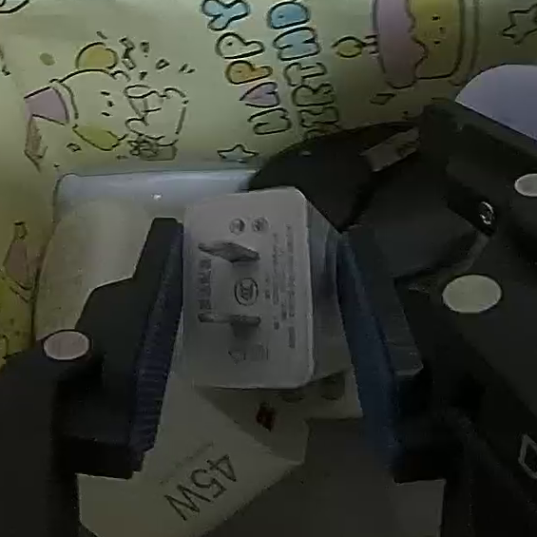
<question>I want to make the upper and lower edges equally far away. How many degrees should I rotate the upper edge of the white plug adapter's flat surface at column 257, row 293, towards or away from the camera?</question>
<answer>turn it 3 degrees towards the camera</answer>
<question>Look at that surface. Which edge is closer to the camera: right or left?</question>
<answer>right</answer>
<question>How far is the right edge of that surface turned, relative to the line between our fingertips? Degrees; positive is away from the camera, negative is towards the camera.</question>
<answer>-19</answer>
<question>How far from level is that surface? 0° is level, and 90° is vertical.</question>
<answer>24 degrees</answer>
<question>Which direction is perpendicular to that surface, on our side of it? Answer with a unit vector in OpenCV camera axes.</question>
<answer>(-0.29, -0.09, -0.95)</answer>
